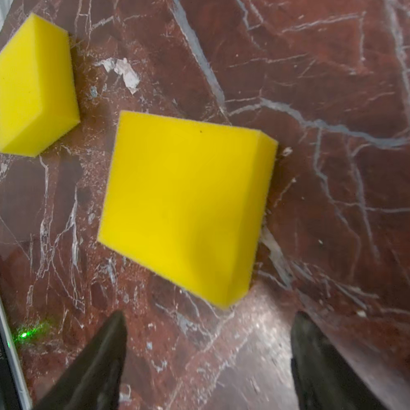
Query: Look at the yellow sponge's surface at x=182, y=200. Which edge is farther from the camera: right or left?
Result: The left edge.
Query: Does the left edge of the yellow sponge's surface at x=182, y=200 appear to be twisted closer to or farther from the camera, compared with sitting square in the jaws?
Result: Farther from the camera.
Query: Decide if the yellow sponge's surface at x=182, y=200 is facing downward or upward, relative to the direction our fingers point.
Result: Upward.
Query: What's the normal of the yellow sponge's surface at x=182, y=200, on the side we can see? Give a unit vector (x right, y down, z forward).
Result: (-0.52, 0.02, -0.85)
